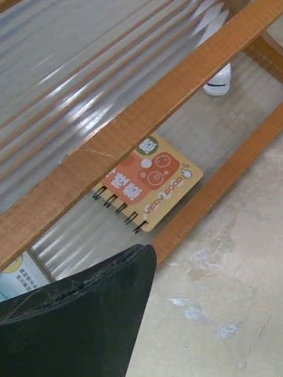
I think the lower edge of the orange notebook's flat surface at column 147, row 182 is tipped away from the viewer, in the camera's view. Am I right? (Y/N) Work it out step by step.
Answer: Normal (right, down, forward): [-0.13, -0.34, -0.93]
Result: N
